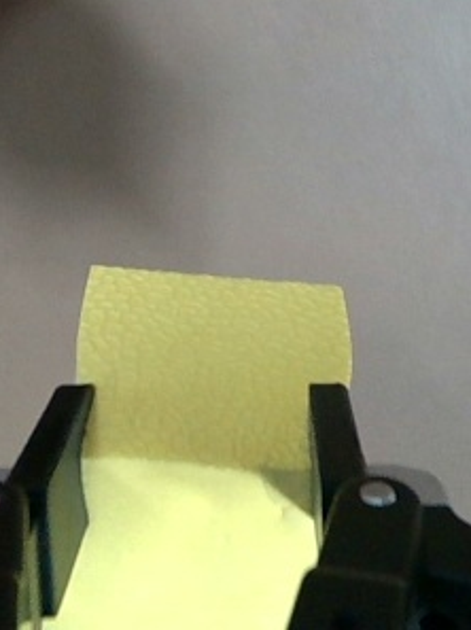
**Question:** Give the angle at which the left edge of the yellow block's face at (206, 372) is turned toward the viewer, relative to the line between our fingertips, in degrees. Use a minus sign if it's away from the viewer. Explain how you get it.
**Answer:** Normal (right, down, forward): [0.10, -0.70, -0.70]
Line between the fingertips: [1.00, -0.01, -0.02]
Result: 7

